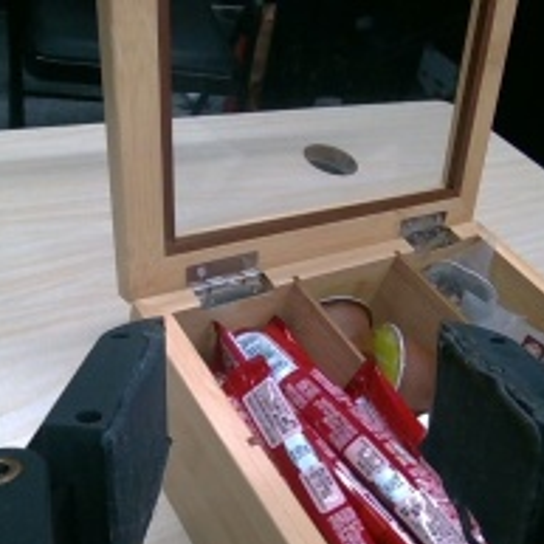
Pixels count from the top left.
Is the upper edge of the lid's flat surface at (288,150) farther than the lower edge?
no
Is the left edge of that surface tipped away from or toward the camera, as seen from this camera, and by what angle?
40° toward
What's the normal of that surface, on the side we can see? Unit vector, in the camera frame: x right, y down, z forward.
x=0.60, y=0.40, z=-0.69
